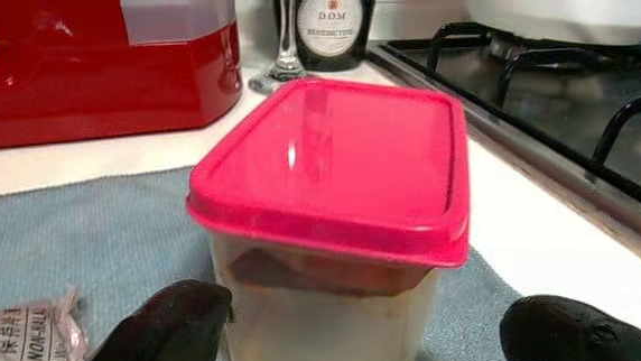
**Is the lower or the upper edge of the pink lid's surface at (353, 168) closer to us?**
The lower edge.

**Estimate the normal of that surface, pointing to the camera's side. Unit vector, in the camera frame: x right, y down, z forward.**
x=0.06, y=-0.89, z=-0.46

